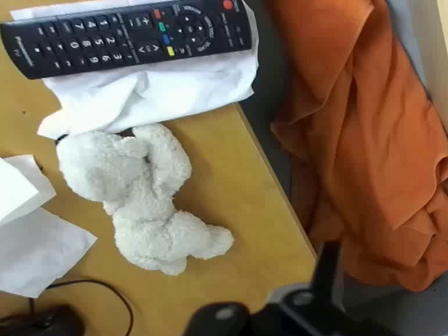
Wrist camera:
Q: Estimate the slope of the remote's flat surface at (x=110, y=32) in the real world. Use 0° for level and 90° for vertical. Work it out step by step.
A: Normal (right, down, forward): [-0.14, 0.44, -0.88]
Up: [-0.14, 0.44, -0.89]
Result: 0°
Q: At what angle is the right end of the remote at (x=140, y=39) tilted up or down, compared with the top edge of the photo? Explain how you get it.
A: Ends: right (x=251, y=30); left (x=6, y=50)
Result: 5° up
